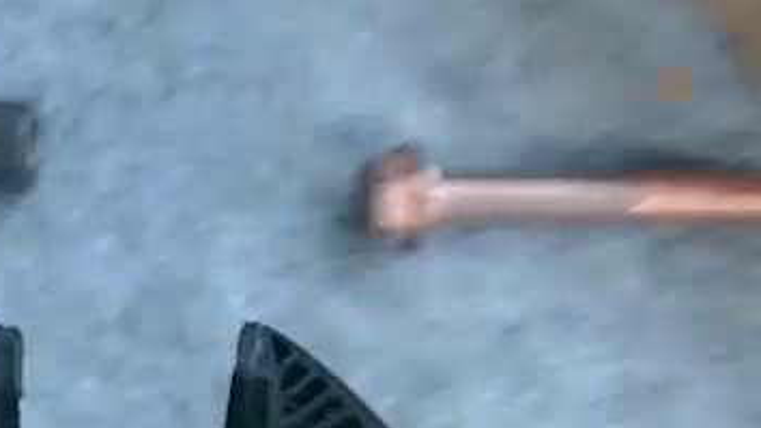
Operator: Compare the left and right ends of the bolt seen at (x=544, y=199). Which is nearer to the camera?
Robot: left
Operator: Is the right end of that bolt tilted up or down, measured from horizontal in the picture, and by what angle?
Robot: 1° up
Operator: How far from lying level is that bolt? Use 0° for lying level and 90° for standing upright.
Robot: 6°
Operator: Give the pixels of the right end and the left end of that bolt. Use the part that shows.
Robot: (x=760, y=197) and (x=358, y=201)
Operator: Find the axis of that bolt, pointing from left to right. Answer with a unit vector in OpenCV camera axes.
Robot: x=0.95, y=-0.02, z=0.31
